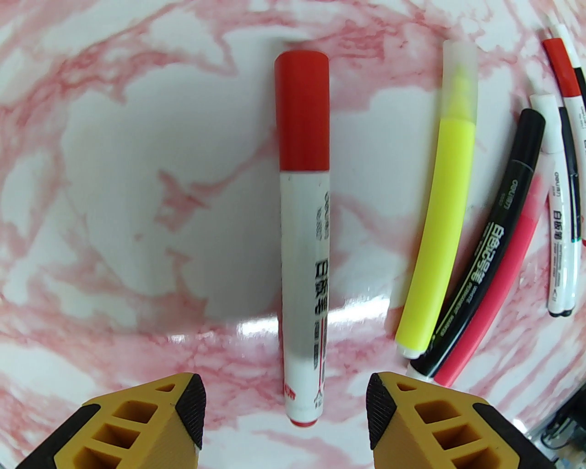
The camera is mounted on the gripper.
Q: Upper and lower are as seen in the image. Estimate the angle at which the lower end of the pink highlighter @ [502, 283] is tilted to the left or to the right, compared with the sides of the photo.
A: Left by 25°.
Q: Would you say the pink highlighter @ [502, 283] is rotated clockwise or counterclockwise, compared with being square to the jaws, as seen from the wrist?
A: CW.
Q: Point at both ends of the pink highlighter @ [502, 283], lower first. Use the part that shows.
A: [441, 385] and [542, 173]
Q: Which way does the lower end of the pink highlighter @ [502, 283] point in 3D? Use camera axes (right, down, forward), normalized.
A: [-0.43, 0.89, 0.13]
